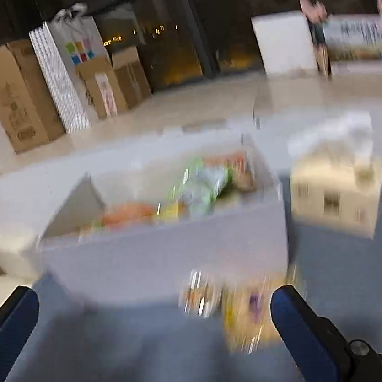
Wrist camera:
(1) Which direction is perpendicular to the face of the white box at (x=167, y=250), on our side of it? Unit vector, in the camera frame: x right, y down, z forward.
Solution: x=0.00, y=0.48, z=-0.88
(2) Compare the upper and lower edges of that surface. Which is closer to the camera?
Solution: upper
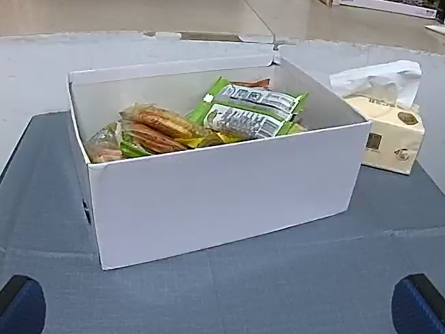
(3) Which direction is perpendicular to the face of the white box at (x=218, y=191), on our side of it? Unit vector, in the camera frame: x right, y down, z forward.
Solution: x=0.39, y=0.55, z=-0.74
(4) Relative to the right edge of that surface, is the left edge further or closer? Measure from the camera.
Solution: closer
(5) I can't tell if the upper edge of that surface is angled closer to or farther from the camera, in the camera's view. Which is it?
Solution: closer
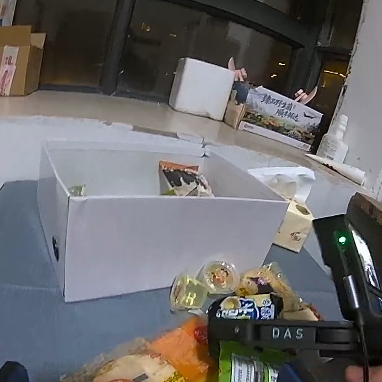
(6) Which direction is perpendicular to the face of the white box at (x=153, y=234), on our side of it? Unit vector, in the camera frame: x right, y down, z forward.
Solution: x=0.50, y=0.44, z=-0.75
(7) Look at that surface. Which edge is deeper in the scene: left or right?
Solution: right
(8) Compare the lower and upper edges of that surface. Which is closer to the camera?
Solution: upper
